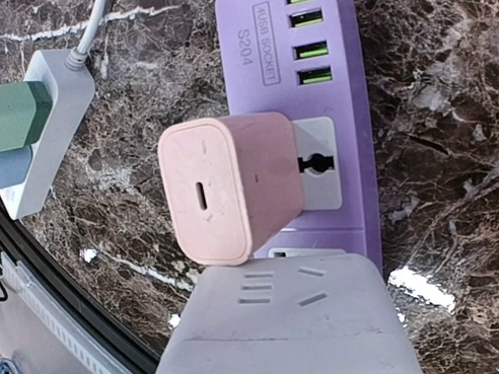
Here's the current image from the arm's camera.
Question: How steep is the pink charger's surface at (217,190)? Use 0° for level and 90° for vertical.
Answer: 1°

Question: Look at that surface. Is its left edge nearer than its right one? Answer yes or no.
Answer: no

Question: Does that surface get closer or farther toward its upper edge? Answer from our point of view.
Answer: closer

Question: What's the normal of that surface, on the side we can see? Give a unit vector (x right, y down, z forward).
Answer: (-0.48, 0.22, -0.85)

